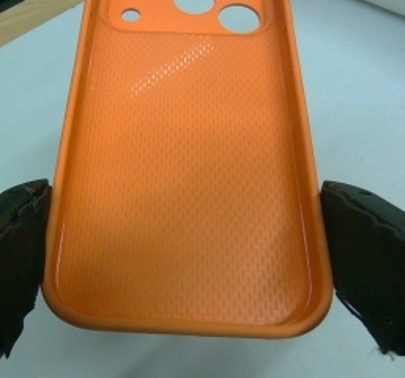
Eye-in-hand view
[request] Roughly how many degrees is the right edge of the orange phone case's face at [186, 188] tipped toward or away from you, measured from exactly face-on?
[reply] 5° away from me
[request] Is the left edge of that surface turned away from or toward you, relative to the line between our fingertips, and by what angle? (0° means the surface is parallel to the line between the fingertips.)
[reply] 1° away from me
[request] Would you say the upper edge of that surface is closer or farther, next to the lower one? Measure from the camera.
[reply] farther
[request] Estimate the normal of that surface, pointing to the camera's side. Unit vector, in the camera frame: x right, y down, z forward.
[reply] x=0.12, y=-0.39, z=-0.92
